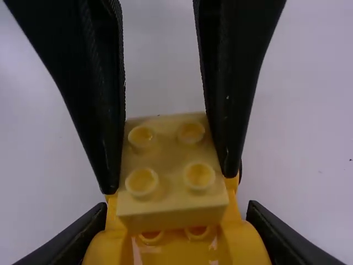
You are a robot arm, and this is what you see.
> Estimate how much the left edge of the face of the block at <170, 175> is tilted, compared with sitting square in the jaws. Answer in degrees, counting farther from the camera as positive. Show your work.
Normal (right, down, forward): [-0.03, -0.44, -0.90]
Line between the fingertips: [1.00, -0.01, -0.01]
Result: 1
